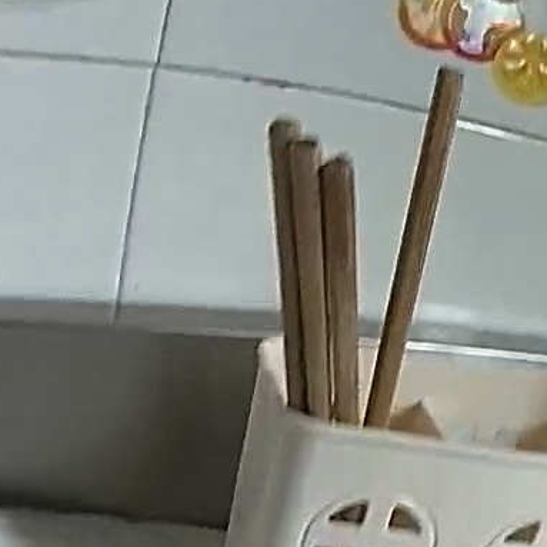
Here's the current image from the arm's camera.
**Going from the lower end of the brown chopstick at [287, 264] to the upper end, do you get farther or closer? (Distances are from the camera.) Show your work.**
Ends: upper [276, 118]; lower [298, 410]
Axis, lower to upper (right, down, forward): (-0.07, -0.76, -0.64)
Result: Closer

